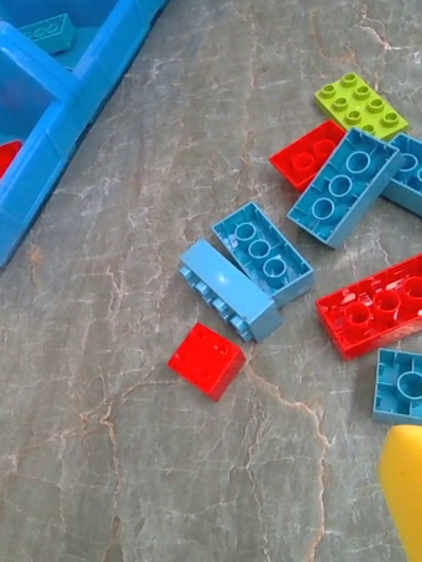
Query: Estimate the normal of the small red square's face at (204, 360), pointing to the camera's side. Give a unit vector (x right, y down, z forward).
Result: (-0.24, -0.43, -0.87)
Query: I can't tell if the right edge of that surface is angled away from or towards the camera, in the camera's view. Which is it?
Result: Towards.
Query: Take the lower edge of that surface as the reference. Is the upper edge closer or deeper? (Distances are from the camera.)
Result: Deeper.
